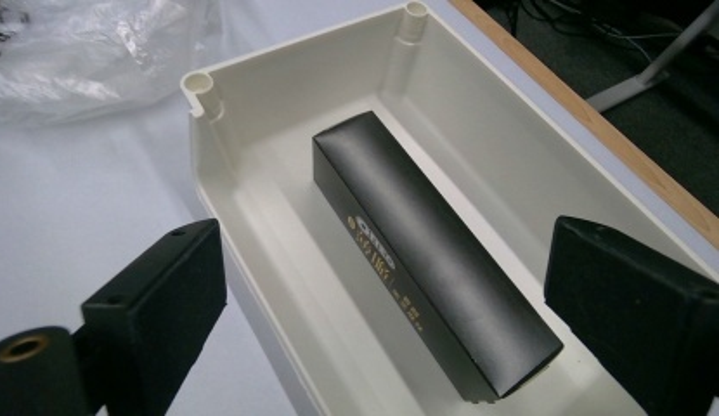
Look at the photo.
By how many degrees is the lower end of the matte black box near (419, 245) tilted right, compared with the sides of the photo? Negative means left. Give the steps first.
Ends: lower (521, 385); upper (330, 124)
Result: 36

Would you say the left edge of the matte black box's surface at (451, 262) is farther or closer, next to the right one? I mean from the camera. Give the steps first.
Normal (right, down, forward): [0.07, -0.44, -0.89]
Result: closer

